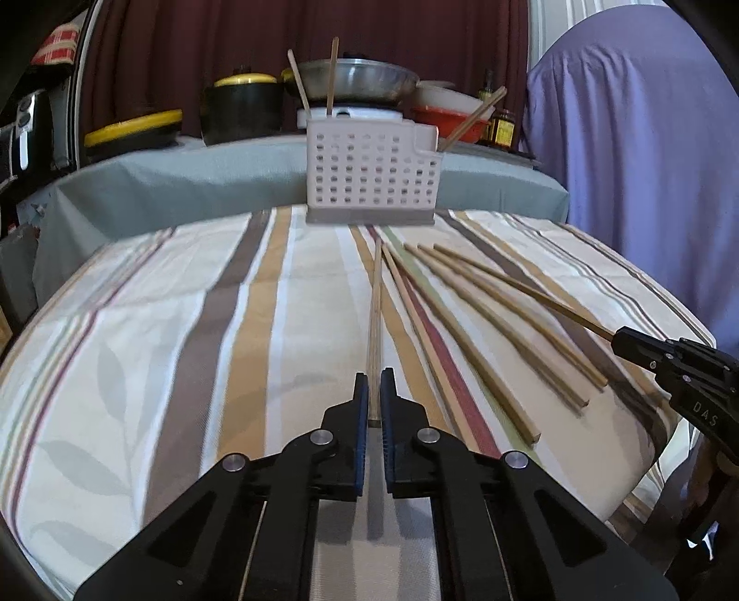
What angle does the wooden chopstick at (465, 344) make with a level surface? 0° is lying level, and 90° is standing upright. 2 degrees.
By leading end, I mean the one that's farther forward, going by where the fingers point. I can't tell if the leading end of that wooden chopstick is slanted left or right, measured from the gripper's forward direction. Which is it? Left.
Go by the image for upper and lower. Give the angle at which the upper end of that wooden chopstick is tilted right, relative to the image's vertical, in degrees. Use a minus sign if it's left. -38
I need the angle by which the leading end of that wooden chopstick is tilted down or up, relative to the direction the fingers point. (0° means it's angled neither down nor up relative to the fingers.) Up by 20 degrees.
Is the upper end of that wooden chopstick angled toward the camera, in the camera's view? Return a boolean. False
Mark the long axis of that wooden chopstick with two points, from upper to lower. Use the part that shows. (388, 249) and (536, 442)
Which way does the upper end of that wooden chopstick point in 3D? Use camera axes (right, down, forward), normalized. x=-0.26, y=-0.52, z=0.81
